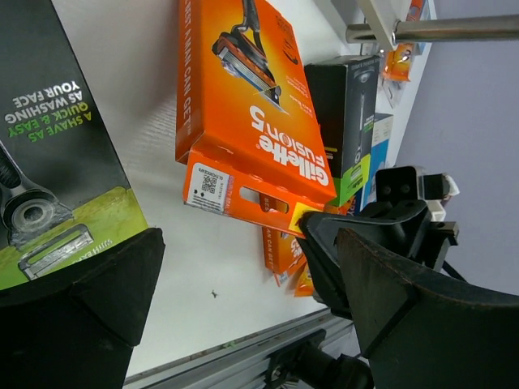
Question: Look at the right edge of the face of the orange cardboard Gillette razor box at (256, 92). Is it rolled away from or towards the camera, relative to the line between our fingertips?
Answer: away from the camera

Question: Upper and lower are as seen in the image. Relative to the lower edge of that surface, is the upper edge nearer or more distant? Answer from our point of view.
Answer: more distant

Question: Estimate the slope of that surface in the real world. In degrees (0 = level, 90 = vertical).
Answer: 42 deg

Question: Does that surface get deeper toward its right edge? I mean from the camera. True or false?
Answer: true

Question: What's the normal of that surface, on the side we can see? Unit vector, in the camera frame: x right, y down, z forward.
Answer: (0.66, -0.45, -0.61)

